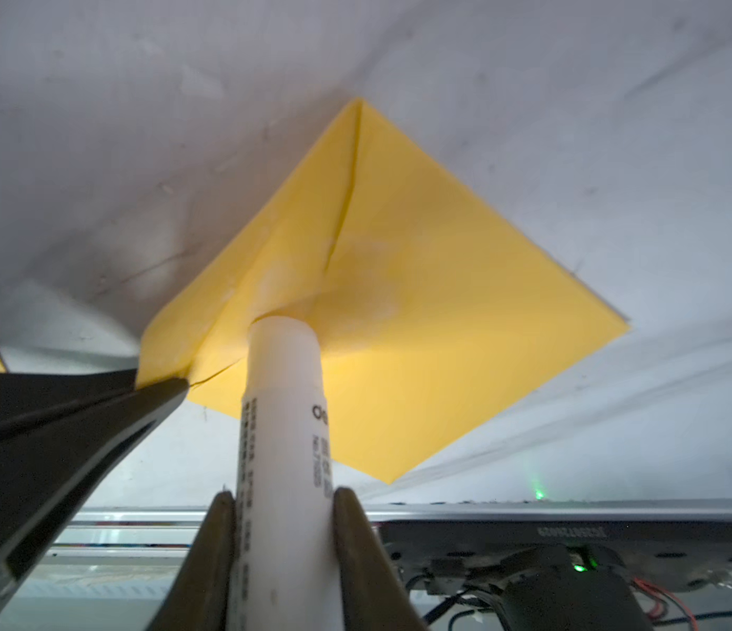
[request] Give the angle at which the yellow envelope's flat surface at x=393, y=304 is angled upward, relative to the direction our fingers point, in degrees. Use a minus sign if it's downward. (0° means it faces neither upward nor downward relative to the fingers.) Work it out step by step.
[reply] Normal (right, down, forward): (0.17, 0.62, -0.76)
Fingers: (-0.20, -0.46, 0.86)
Result: -11
